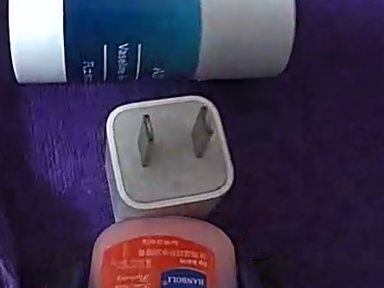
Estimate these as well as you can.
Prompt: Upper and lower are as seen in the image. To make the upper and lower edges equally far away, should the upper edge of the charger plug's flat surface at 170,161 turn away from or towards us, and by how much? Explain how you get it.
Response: Normal (right, down, forward): (0.19, -0.30, -0.94)
Result: Turn it towards us by 16°.

